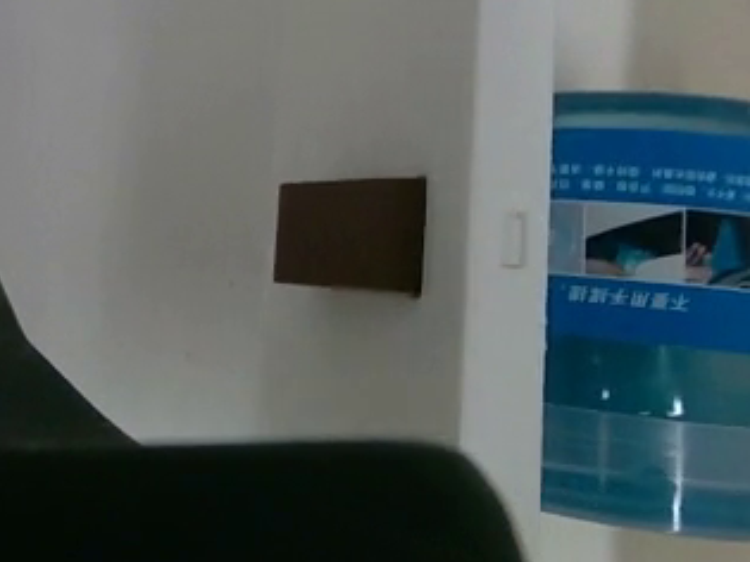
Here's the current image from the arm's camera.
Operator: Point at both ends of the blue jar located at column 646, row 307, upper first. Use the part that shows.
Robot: column 656, row 93 and column 636, row 529
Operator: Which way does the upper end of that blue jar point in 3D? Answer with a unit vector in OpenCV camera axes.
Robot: (0.09, -1.00, 0.00)
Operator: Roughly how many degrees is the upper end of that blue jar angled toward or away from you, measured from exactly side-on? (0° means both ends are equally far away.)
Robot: 0°
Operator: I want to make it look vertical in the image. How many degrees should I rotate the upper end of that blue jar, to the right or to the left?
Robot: turn it left by 3°
